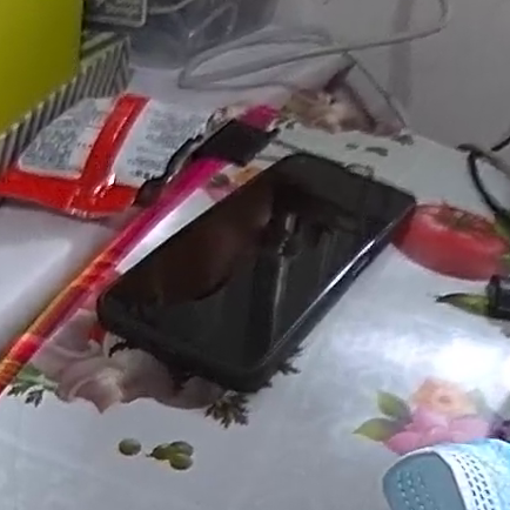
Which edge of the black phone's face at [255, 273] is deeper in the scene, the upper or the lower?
The upper edge.

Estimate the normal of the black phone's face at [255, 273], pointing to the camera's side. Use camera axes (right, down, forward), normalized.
x=0.09, y=-0.81, z=-0.57

